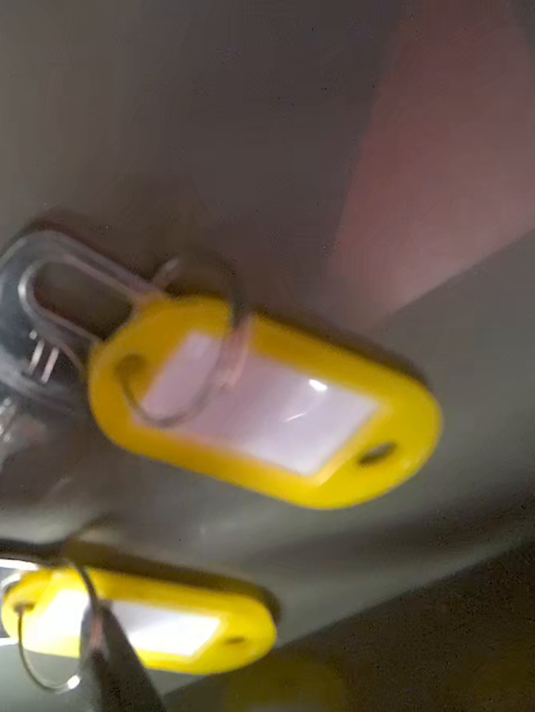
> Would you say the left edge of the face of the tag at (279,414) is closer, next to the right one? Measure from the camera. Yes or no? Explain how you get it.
Normal (right, down, forward): [0.37, 0.54, -0.76]
Result: yes
